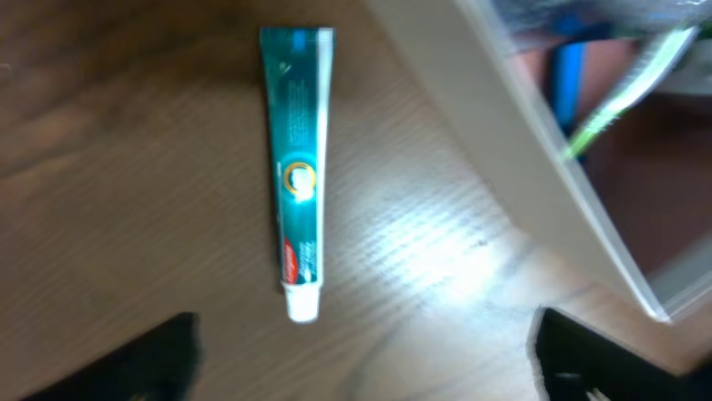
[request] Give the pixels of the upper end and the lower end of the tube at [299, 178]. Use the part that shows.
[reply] [297, 26] and [301, 323]
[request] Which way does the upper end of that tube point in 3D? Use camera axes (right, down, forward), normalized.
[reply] x=0.02, y=-0.98, z=-0.19
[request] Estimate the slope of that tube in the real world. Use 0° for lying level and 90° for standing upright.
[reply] 6°
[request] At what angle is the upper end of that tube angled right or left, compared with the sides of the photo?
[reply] left by 1°
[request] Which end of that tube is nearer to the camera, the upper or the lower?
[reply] upper
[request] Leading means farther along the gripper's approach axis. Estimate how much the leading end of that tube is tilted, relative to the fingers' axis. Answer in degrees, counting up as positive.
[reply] 75
